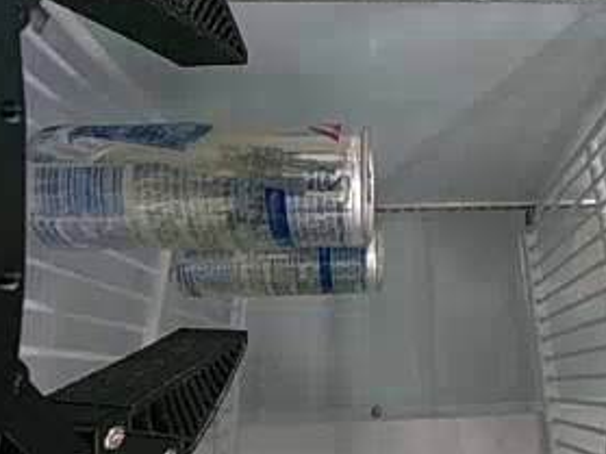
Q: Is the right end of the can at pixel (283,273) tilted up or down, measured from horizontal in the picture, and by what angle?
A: Up by 2 degrees
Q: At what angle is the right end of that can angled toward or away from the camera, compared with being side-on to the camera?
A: Toward by 15 degrees
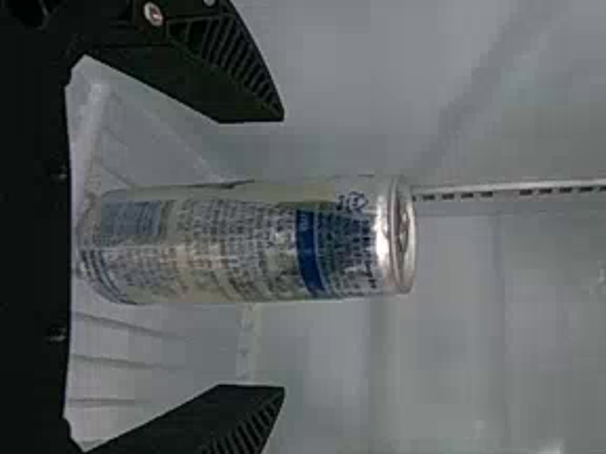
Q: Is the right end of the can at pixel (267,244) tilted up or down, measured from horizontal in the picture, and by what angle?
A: Up by 3 degrees
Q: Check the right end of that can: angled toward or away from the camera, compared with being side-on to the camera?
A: Toward
